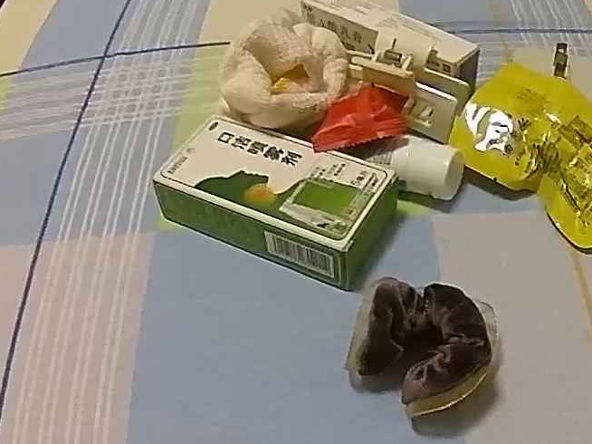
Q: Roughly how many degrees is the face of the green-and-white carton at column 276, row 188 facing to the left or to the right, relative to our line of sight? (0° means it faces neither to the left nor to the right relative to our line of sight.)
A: to the left by 10°
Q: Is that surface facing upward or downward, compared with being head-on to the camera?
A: upward
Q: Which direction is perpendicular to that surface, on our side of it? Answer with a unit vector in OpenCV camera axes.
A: [-0.11, -0.66, -0.74]
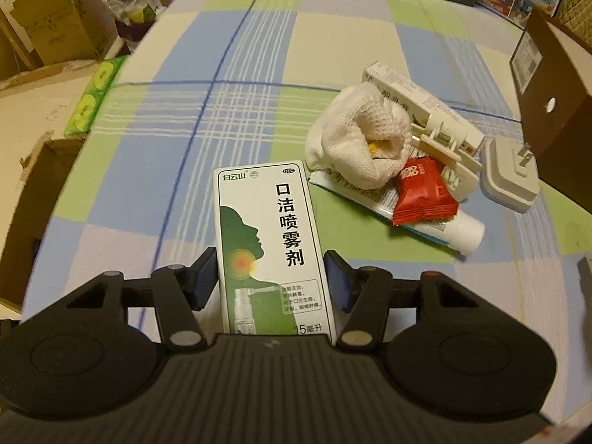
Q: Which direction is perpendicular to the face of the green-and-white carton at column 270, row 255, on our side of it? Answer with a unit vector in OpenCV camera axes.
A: [0.06, -0.36, -0.93]
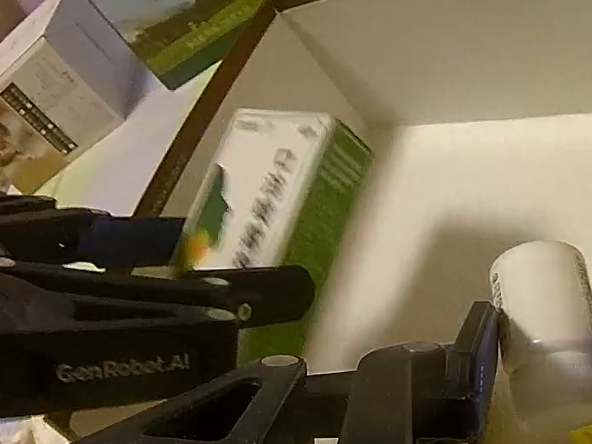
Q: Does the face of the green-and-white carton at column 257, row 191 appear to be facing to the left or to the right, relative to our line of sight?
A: to the left
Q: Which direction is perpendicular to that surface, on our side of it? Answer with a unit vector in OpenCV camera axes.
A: [-0.53, -0.44, -0.72]
